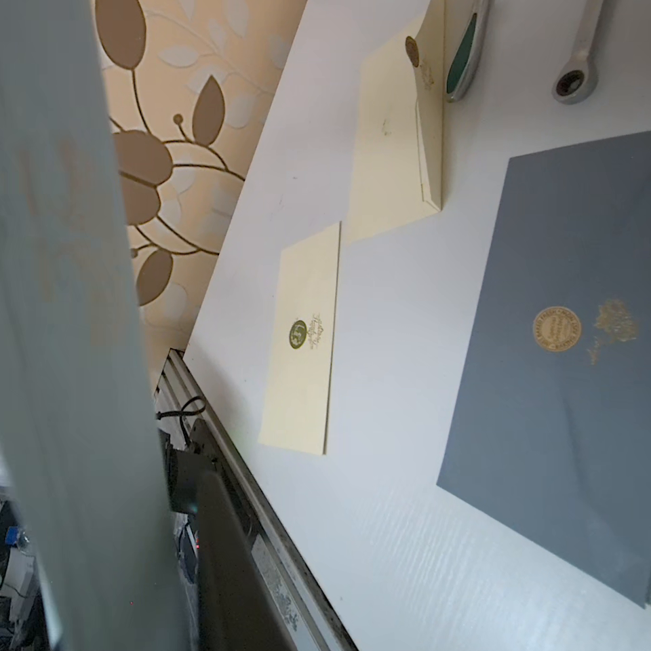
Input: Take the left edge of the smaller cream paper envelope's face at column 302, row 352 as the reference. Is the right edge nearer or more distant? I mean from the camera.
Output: Nearer.
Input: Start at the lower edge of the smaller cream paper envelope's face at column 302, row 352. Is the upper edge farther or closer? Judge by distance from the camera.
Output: Farther.
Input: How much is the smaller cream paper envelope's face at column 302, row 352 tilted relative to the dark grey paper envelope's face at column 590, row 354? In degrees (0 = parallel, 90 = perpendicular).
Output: 0 deg.
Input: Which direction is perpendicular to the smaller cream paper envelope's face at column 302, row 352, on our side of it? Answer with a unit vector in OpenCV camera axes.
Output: x=-0.78, y=-0.23, z=-0.58
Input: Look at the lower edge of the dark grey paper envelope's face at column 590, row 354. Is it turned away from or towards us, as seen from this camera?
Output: Towards us.
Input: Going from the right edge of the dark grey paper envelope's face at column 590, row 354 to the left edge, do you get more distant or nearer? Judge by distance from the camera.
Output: More distant.
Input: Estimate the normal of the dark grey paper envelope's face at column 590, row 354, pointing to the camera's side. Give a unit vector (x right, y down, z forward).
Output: x=-0.78, y=-0.23, z=-0.58
